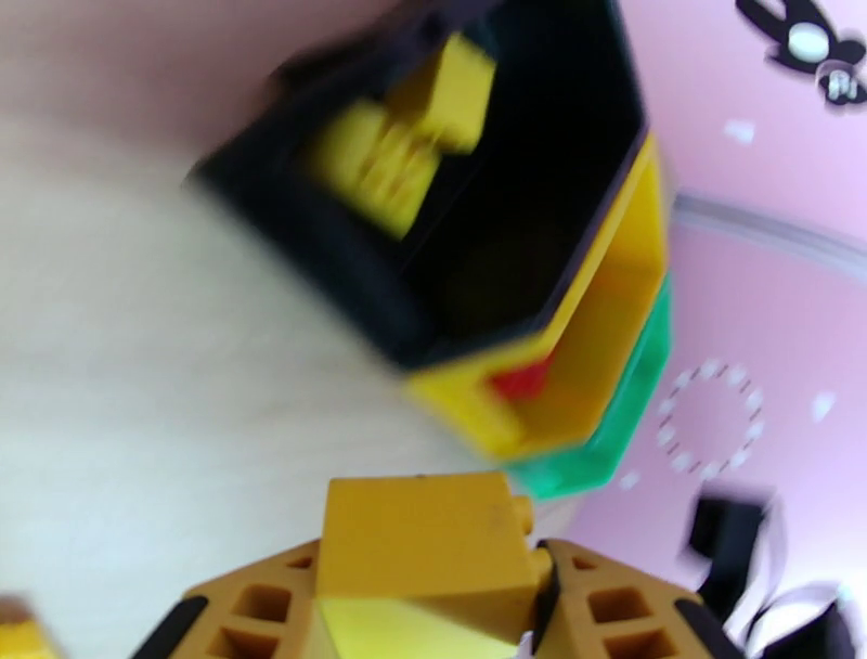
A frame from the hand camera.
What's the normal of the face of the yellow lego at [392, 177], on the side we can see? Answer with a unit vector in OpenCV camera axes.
[0.71, 0.33, -0.63]
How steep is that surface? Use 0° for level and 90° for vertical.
3°
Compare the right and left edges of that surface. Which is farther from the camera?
the right edge
